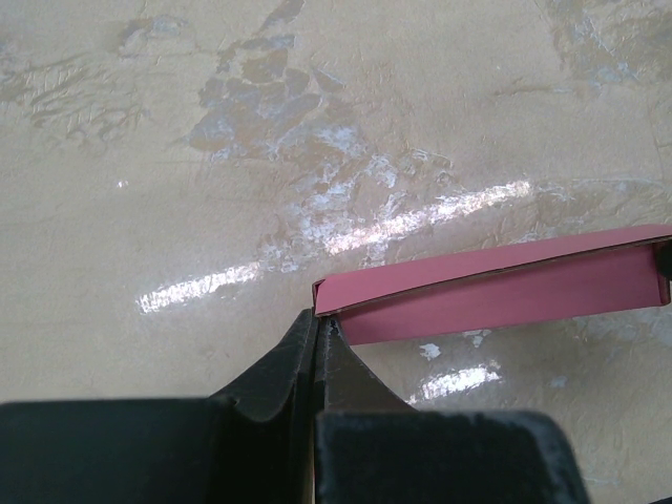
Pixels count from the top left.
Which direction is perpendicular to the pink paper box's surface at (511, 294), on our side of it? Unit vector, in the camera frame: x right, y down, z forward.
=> x=0.01, y=0.17, z=-0.99
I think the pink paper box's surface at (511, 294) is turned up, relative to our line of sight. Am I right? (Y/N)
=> N
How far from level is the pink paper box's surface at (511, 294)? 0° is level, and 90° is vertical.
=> 17°
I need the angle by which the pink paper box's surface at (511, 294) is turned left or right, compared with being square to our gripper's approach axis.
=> Right by 1°
